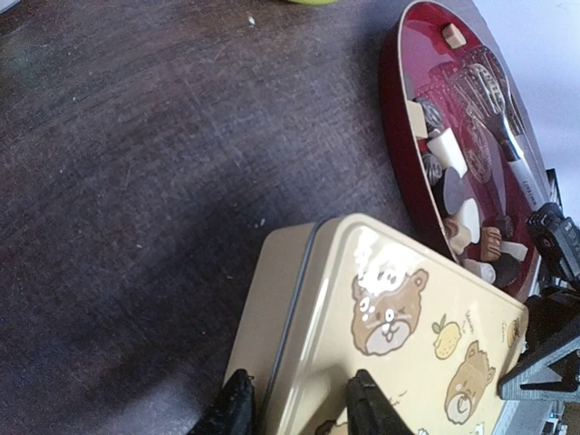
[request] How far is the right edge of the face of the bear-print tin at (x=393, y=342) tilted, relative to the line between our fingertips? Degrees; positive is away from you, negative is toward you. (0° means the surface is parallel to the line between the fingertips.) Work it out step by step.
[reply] Normal (right, down, forward): x=0.47, y=-0.10, z=-0.88
Line between the fingertips: x=1.00, y=0.00, z=-0.04
Result: 30
